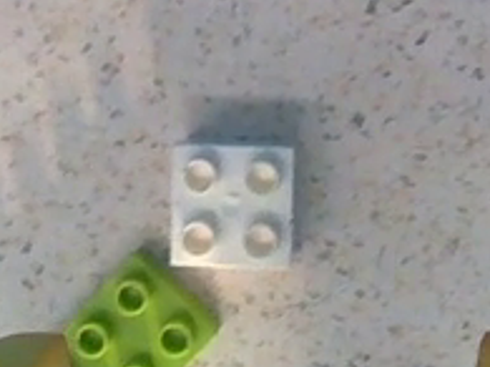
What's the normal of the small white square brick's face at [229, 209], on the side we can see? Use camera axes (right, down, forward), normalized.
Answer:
[-0.11, 0.10, -0.99]
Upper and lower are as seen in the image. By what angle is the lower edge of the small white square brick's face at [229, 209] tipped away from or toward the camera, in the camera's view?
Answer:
7 degrees away.
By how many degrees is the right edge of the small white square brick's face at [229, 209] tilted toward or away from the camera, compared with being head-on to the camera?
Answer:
7 degrees toward.
